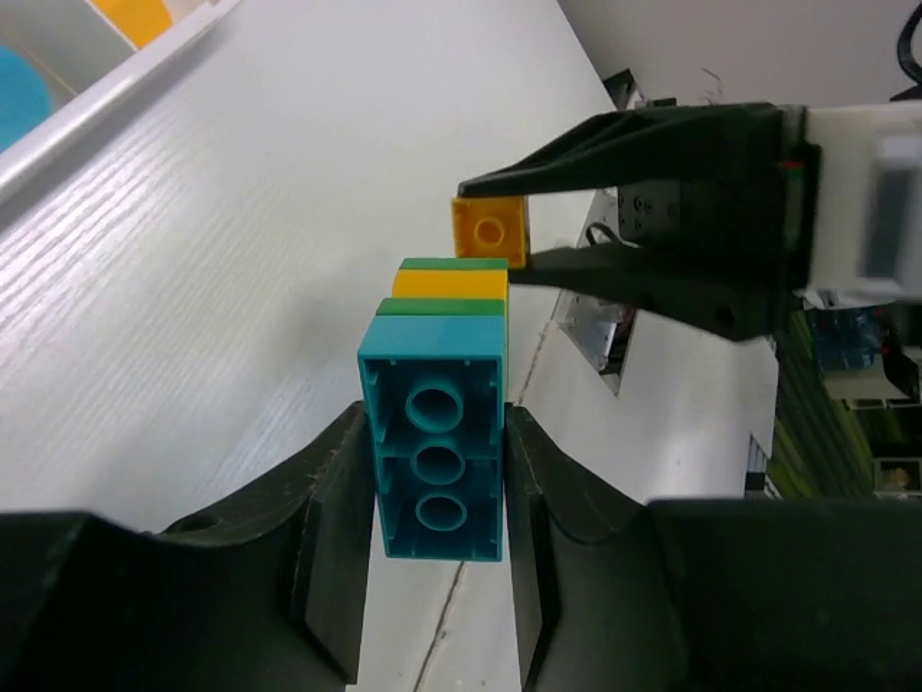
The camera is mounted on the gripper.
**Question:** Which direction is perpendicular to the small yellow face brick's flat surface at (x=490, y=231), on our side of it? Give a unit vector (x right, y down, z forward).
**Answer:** x=-0.18, y=0.38, z=-0.91

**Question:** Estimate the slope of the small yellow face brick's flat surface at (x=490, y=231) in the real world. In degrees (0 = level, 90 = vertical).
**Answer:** 64 degrees.

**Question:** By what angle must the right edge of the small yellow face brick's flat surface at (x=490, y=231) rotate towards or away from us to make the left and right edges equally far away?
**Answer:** Turn it away from us by 7 degrees.

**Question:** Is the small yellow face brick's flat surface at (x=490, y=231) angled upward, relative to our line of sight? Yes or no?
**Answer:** No.

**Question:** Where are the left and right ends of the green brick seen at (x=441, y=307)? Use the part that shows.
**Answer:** (x=376, y=306) and (x=504, y=307)

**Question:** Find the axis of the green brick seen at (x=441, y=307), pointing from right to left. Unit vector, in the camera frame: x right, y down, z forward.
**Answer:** x=-1.00, y=-0.01, z=0.07

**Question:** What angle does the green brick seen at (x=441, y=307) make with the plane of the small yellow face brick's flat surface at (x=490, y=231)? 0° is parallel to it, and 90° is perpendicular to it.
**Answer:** 6 degrees.

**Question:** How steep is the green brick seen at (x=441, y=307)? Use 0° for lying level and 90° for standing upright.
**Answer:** 49 degrees.

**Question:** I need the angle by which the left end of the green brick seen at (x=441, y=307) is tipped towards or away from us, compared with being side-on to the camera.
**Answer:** Away by 6 degrees.

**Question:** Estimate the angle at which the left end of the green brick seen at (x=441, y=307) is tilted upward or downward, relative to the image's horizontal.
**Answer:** 0 degrees.

